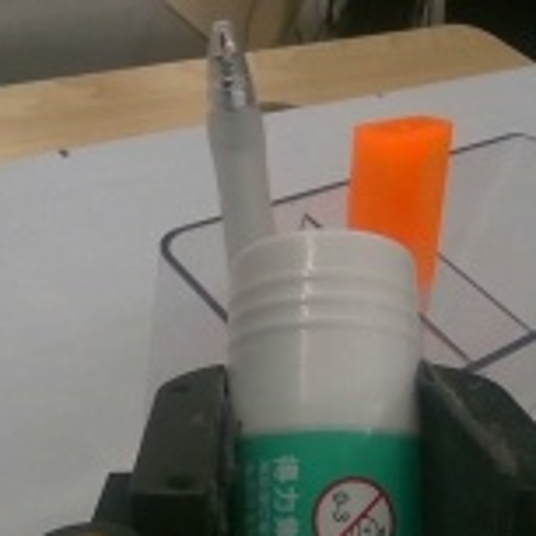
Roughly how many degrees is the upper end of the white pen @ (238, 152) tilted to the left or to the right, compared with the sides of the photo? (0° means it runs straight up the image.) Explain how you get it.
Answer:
Ends: upper (222, 21); lower (253, 272)
Result: 7 degrees left
